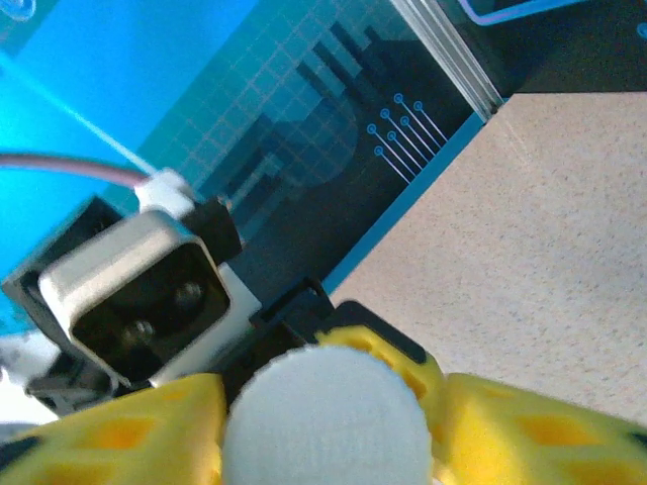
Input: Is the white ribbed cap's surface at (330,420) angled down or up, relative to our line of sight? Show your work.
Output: Normal (right, down, forward): (-0.14, -0.59, -0.79)
Result: up
